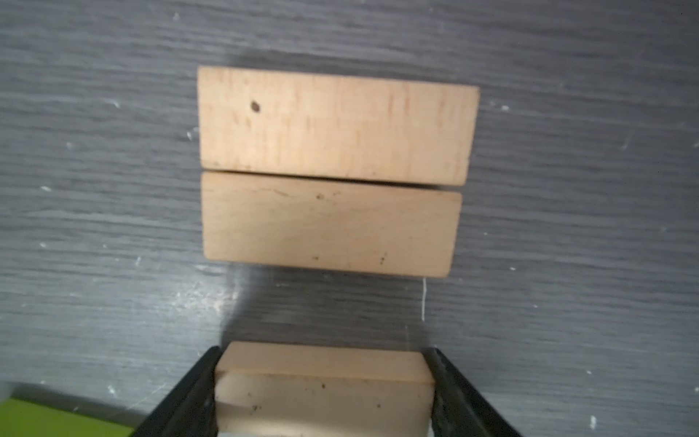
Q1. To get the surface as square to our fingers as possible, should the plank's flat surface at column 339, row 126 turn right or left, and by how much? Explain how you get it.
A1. Normal (right, down, forward): (0.05, 0.18, -0.98)
Fingers: (-0.06, -0.45, 0.89)
Result: Turn it 1 degree right

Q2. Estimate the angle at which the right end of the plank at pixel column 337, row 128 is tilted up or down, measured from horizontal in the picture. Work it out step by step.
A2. Ends: right column 474, row 138; left column 196, row 118
Result: 4 degrees down

